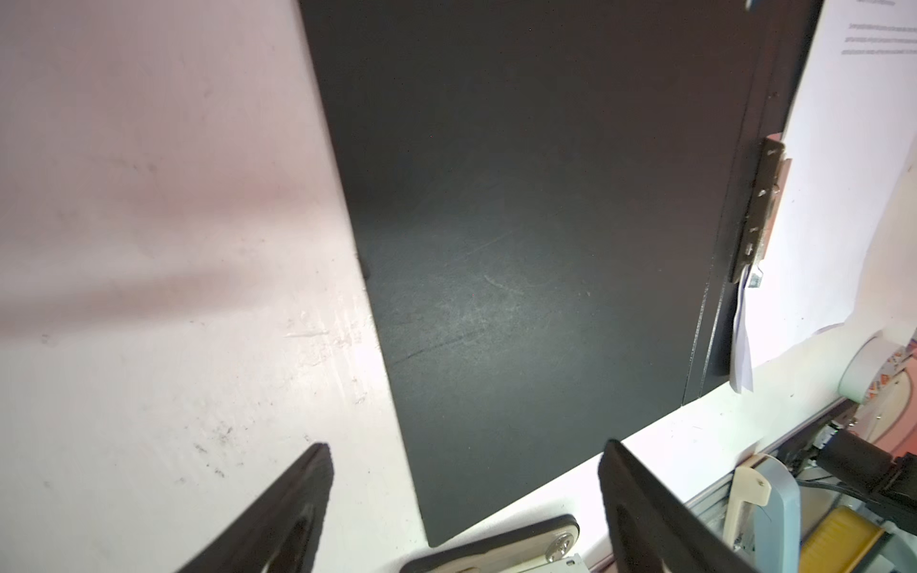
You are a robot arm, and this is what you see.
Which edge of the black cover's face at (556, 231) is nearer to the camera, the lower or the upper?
the upper edge
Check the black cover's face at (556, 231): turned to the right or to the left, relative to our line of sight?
to the right
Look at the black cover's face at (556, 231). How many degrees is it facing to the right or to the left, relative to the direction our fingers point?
to the right by 22°
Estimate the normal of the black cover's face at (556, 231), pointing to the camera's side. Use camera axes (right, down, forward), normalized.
x=0.39, y=0.35, z=-0.85
